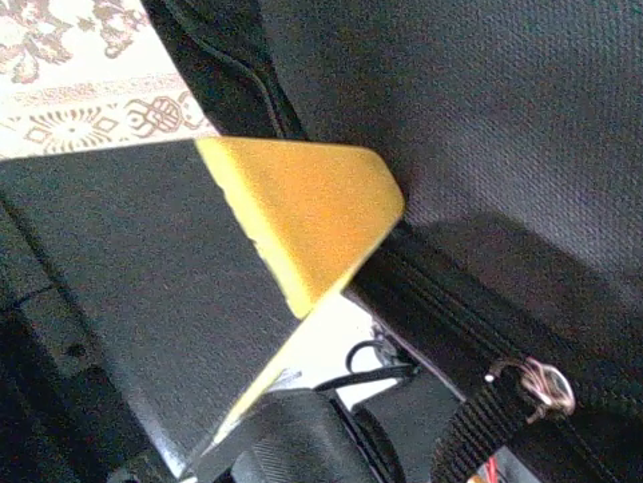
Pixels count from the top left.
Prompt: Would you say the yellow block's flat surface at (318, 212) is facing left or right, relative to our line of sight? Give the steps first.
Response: Normal (right, down, forward): (0.50, -0.38, -0.78)
Result: right

